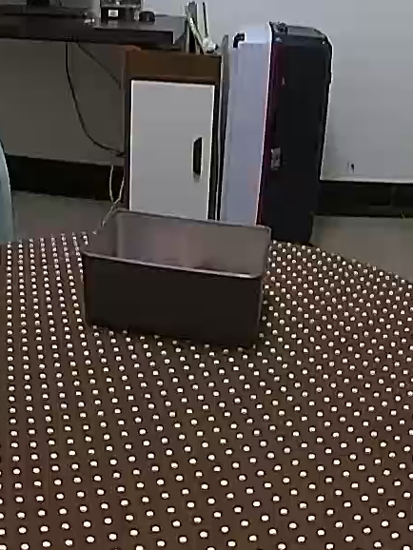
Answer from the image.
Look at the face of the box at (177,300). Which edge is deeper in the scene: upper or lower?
Lower.
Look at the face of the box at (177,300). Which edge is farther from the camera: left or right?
Left.
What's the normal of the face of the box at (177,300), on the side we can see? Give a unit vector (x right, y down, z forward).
[-0.17, 0.49, -0.85]
